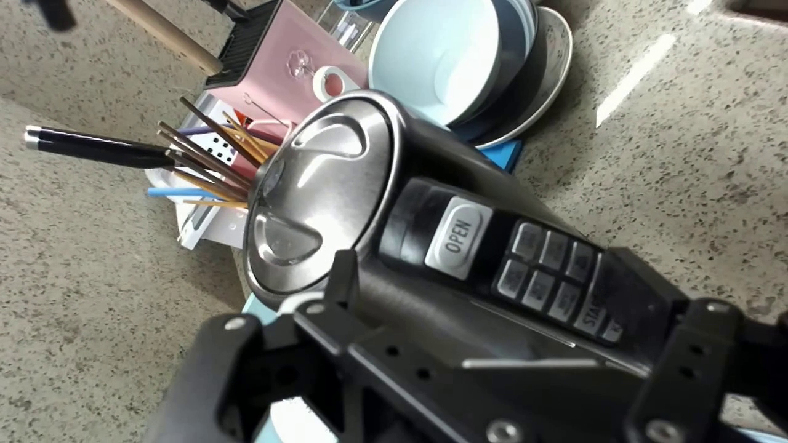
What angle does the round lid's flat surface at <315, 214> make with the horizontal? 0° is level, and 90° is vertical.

4 degrees

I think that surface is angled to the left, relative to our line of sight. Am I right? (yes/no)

Yes

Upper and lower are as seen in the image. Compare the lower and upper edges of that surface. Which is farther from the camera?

Upper

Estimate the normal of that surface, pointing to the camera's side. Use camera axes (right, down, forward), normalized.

x=-0.63, y=-0.33, z=-0.70

